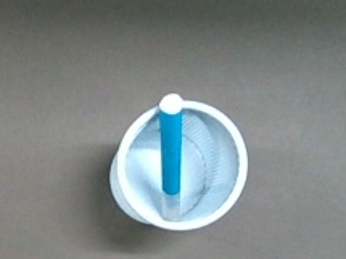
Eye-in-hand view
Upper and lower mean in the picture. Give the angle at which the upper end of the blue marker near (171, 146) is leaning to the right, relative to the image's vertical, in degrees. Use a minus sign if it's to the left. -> -1
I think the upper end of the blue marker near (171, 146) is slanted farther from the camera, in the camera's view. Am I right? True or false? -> false
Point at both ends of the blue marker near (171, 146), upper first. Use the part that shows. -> (170, 94) and (172, 197)
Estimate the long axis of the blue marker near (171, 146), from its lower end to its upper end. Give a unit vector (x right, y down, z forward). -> (-0.03, -0.67, -0.74)
